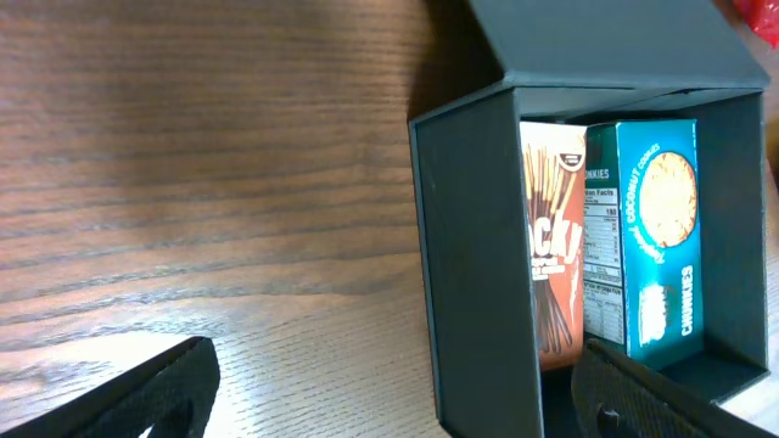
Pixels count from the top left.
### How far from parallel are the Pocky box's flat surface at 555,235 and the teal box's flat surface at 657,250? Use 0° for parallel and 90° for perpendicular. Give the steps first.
Normal (right, down, forward): x=0.41, y=0.05, z=-0.91
Other normal: x=0.39, y=0.03, z=-0.92
Result: 2 degrees

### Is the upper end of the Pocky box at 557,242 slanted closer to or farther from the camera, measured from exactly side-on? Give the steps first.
Ends: upper 553,118; lower 561,371
Axis, lower to upper (right, down, forward): x=-0.07, y=-0.99, z=-0.09
Result: closer

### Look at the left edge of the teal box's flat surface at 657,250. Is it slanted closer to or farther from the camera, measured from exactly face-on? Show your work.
Normal (right, down, forward): x=0.39, y=0.03, z=-0.92
Result: closer

